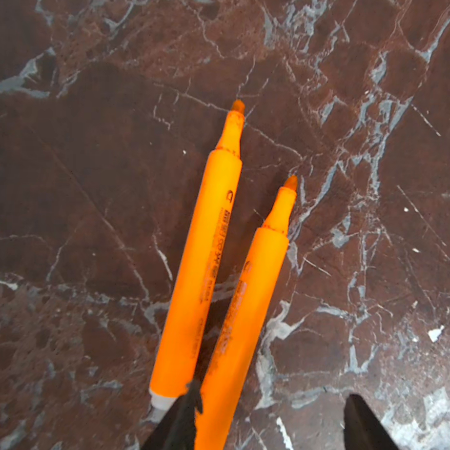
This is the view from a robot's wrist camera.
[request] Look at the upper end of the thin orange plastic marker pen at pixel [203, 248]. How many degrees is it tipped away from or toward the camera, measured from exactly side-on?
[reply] away from the camera by 5 degrees
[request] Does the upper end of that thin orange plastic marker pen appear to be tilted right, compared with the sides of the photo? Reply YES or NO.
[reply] YES
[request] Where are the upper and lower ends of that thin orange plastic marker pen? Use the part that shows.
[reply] [239, 100] and [163, 411]
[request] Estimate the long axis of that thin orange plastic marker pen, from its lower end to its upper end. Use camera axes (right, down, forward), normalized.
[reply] [0.24, -0.96, 0.15]
